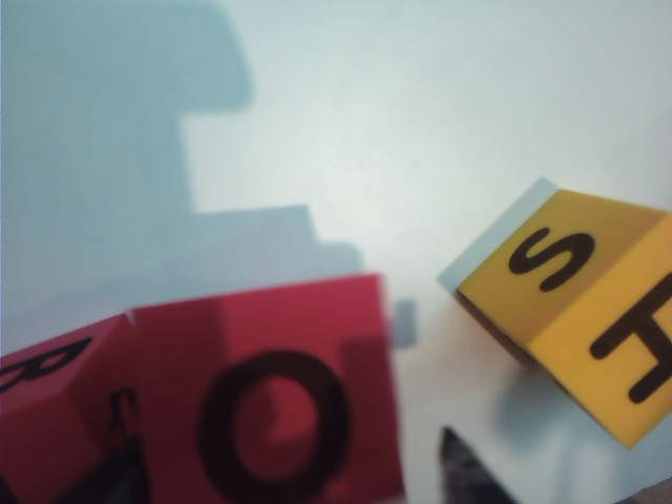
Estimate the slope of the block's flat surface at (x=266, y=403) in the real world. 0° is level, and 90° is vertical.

18 deg

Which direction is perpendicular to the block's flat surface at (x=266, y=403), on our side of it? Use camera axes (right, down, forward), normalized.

(0.16, -0.07, -0.98)

